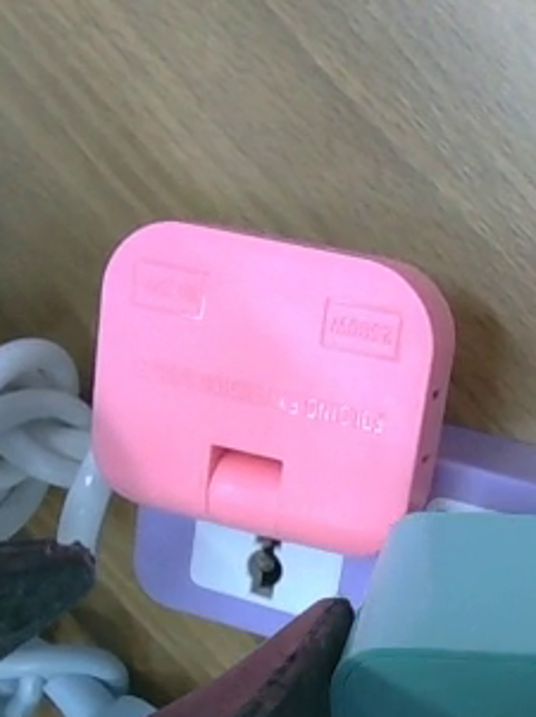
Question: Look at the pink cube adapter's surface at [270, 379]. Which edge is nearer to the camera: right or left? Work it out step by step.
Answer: Normal (right, down, forward): [-0.43, 0.09, -0.90]
Result: The right edge.

